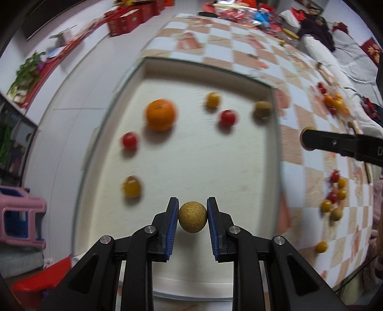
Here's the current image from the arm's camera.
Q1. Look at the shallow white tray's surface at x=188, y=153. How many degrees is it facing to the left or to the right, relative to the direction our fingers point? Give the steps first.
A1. Normal (right, down, forward): [0.09, -0.32, -0.94]
Fingers: [0.00, -0.21, 0.98]
Result: right by 6°

